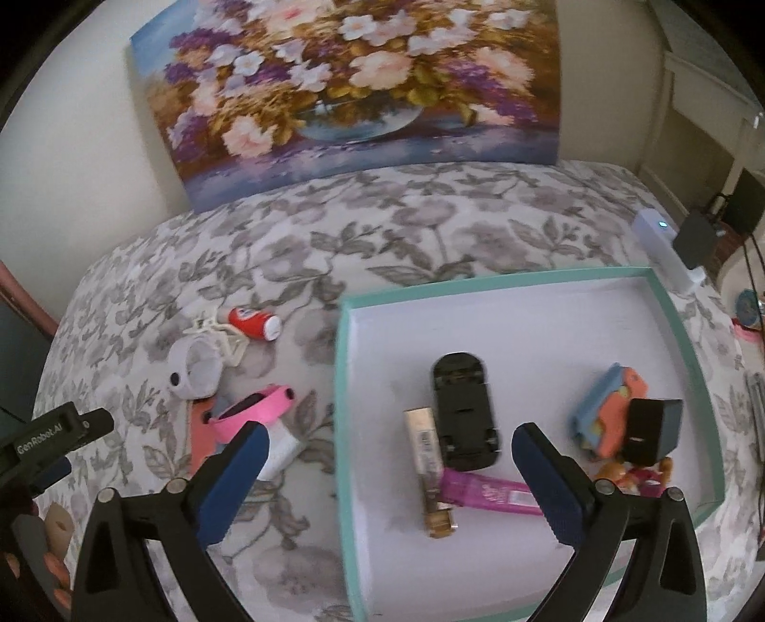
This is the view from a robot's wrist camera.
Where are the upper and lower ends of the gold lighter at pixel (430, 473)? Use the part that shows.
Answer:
(420, 408) and (438, 538)
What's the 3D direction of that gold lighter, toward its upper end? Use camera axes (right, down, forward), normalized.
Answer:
x=-0.10, y=-0.82, z=0.57
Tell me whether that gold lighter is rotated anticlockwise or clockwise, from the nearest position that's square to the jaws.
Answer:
Anticlockwise
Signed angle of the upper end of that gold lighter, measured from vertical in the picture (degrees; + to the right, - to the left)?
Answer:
-8
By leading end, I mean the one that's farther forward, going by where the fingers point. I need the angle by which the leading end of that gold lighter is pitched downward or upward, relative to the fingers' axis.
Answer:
Upward by 45°
